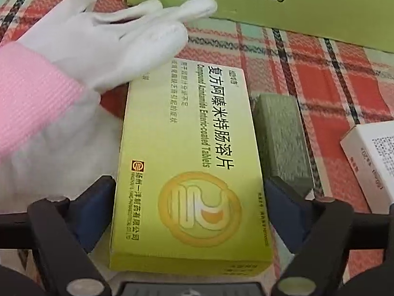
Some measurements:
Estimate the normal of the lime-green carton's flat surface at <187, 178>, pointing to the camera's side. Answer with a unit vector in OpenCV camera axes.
x=0.19, y=-0.58, z=-0.79
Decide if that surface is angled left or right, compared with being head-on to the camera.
Right
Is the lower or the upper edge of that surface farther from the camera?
Upper
